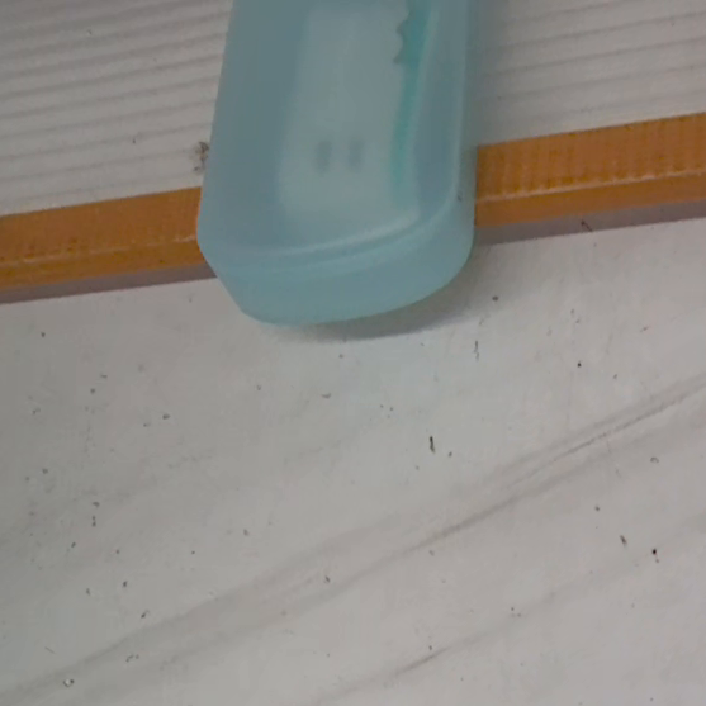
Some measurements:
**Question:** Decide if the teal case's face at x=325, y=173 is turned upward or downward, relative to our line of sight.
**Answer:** up

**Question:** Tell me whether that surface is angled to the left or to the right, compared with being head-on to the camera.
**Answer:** left

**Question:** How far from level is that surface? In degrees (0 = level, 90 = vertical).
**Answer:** 5°

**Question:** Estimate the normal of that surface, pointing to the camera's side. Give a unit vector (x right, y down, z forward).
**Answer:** x=-0.31, y=-0.67, z=-0.67

